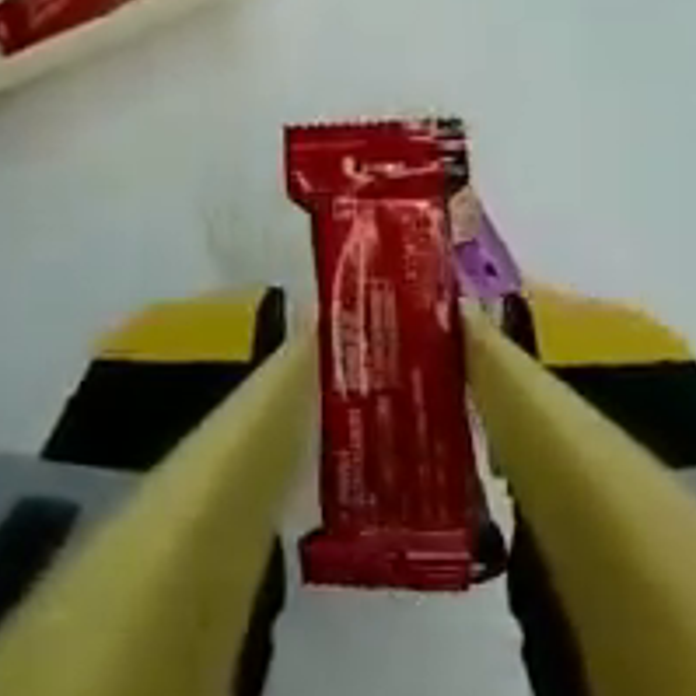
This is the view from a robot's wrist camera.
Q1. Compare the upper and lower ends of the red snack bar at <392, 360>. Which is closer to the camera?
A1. The lower end.

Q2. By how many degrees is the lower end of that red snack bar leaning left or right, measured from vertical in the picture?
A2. 6 degrees right.

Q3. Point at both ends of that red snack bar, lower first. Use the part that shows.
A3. <419, 593> and <369, 121>

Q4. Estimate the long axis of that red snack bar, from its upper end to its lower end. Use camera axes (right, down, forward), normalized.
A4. [0.07, 0.97, -0.22]

